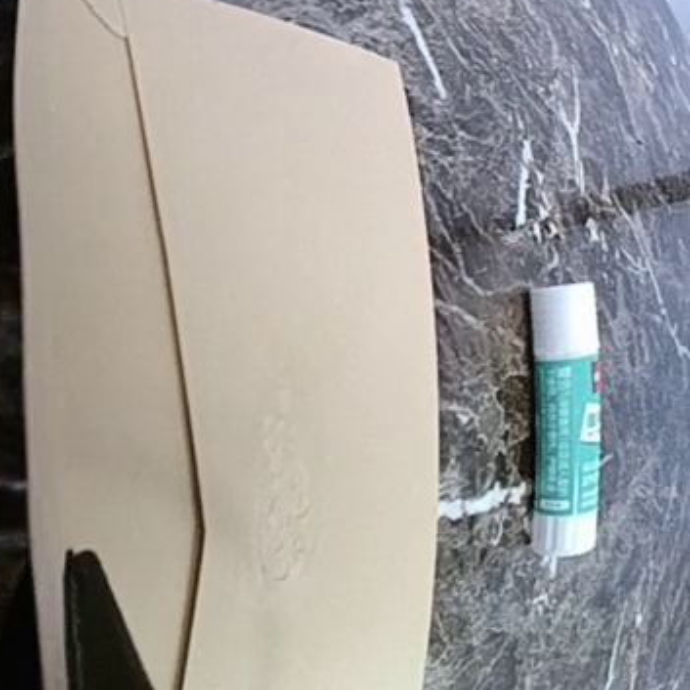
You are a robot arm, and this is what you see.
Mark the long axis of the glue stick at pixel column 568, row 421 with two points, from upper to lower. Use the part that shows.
column 560, row 285 and column 563, row 557
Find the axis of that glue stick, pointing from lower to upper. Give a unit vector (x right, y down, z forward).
x=-0.07, y=-1.00, z=-0.02
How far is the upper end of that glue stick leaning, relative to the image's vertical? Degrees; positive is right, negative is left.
0
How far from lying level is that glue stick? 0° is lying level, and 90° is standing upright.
0 degrees.
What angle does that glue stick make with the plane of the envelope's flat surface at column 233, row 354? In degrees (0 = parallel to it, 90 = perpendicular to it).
0 degrees.
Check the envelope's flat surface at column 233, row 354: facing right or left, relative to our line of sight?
Right.
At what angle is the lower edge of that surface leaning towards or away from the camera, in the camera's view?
Towards by 2 degrees.
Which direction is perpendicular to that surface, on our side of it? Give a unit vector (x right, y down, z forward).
x=0.75, y=-0.05, z=-0.66
